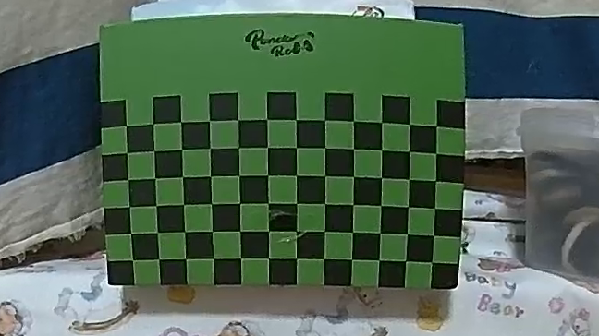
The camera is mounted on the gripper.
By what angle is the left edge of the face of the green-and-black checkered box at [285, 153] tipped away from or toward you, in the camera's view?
0 deg
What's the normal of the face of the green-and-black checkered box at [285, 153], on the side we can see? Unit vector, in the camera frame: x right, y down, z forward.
x=0.03, y=0.02, z=-1.00
